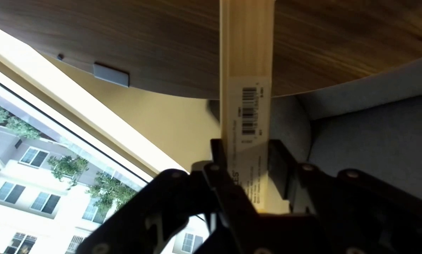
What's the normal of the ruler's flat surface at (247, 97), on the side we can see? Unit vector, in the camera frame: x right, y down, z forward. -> [0.07, 0.24, -0.97]
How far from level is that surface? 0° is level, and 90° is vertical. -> 39°
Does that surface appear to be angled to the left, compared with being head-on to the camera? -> no
